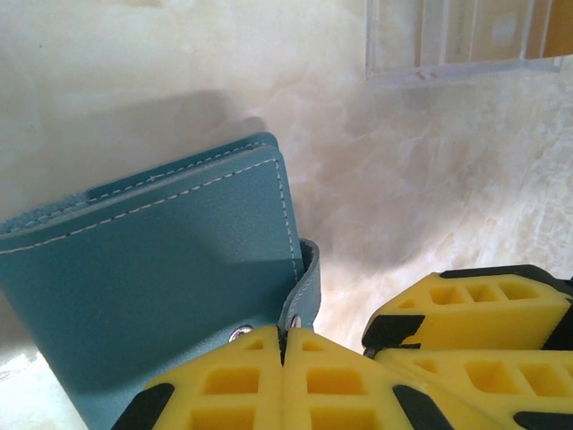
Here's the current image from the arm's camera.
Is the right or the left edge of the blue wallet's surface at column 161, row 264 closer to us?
left
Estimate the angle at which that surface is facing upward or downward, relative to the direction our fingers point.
up by 11°
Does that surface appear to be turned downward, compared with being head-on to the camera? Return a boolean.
true
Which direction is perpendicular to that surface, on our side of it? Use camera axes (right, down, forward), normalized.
(0.54, 0.22, -0.81)
